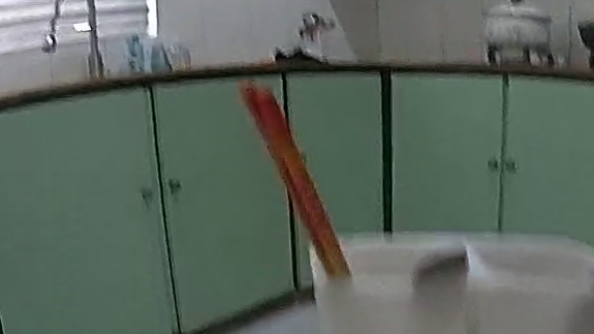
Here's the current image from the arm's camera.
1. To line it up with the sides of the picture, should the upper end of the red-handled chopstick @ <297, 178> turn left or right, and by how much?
Turn it 24 degrees right
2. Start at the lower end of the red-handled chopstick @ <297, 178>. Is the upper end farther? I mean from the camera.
No
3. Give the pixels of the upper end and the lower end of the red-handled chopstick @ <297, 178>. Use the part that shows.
<252, 79> and <340, 279>
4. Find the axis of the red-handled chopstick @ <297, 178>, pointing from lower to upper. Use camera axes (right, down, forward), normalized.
x=-0.34, y=-0.79, z=-0.51
